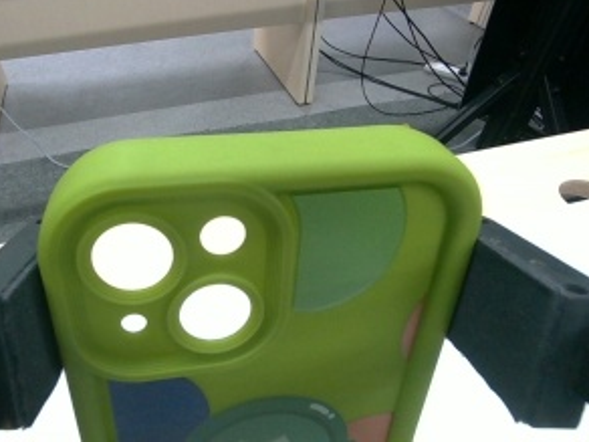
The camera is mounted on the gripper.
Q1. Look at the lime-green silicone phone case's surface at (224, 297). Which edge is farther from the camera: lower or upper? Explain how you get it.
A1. Normal (right, down, forward): [0.25, 0.41, -0.88]
Result: Lower.

